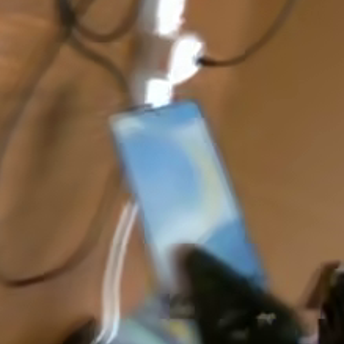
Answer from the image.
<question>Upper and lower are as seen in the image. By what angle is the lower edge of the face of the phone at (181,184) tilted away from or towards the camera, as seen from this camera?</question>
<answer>Towards by 16 degrees</answer>
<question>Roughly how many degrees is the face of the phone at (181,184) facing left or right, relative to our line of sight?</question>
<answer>Right by 16 degrees</answer>
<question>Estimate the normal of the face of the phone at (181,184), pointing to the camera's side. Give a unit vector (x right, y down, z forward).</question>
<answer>[0.24, -0.28, -0.93]</answer>
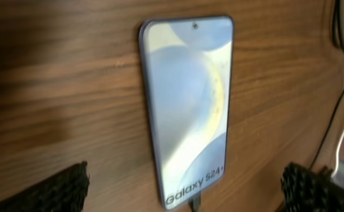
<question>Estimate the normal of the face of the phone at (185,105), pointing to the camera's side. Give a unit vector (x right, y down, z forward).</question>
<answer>[0.52, 0.33, -0.79]</answer>
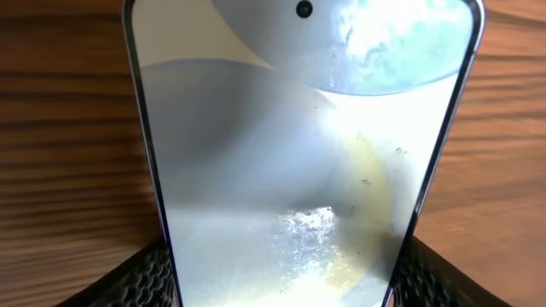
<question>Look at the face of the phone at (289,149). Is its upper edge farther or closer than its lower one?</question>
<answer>Closer</answer>
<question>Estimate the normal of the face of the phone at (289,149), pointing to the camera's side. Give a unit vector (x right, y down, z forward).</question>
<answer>[0.00, 0.50, -0.87]</answer>
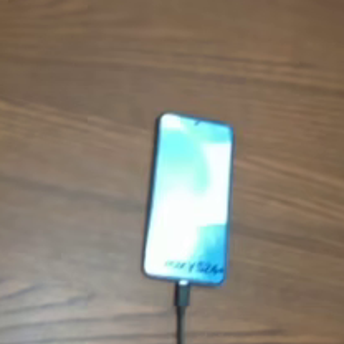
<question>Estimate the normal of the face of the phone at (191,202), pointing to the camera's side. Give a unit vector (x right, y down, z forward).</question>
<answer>[0.31, -0.33, -0.89]</answer>
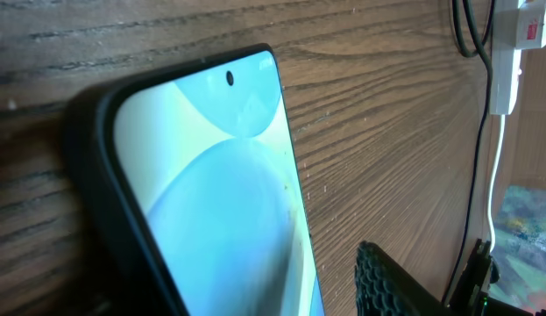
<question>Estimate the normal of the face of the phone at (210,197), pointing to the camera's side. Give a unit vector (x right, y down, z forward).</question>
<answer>[0.76, 0.07, -0.65]</answer>
